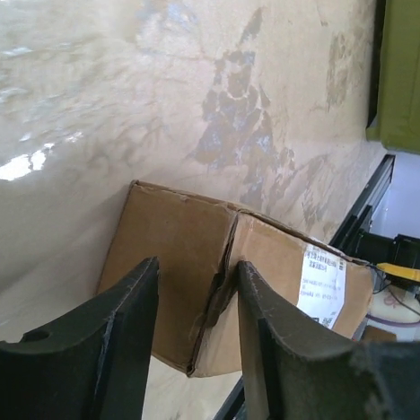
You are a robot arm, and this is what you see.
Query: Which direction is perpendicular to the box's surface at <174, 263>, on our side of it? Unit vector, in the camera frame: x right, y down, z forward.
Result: [-0.61, -0.13, -0.78]
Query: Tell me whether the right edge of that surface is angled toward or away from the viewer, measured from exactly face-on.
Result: Toward the viewer.
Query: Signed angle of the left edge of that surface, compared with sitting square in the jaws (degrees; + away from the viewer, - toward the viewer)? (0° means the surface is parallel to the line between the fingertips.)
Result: 38
